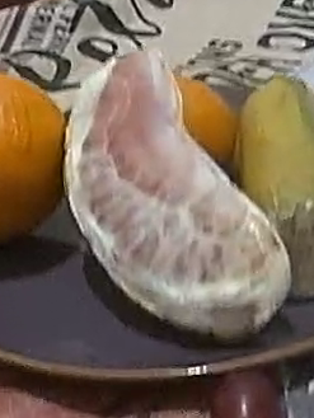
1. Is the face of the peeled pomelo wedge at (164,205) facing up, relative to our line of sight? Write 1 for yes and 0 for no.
1
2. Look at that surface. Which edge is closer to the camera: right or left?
The right edge.
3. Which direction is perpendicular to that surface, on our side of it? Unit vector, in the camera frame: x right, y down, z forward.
[-0.37, -0.37, -0.85]
